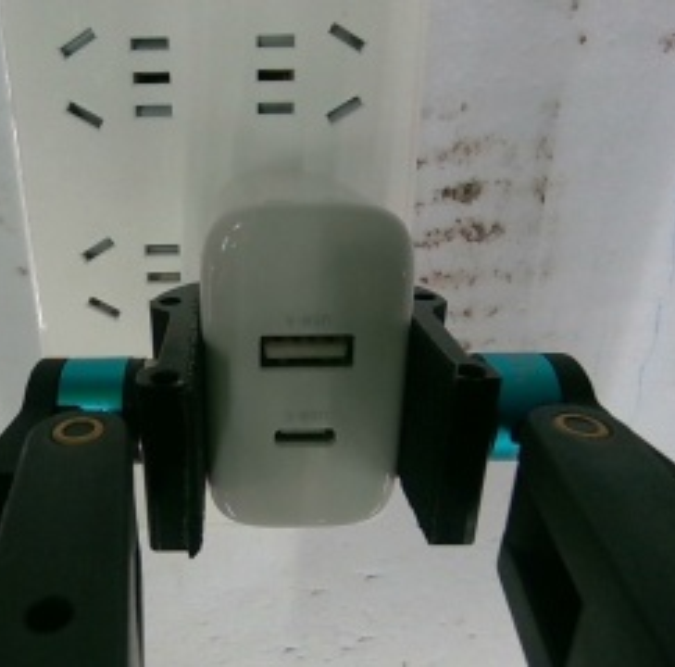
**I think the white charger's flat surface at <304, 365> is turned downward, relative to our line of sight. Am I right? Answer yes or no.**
yes

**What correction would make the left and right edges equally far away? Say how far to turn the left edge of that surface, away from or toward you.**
turn it 8° away from me

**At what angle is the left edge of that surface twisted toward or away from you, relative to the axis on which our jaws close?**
1° toward

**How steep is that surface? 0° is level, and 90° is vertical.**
5°

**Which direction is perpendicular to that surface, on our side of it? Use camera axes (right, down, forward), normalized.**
[0.18, 0.26, -0.95]

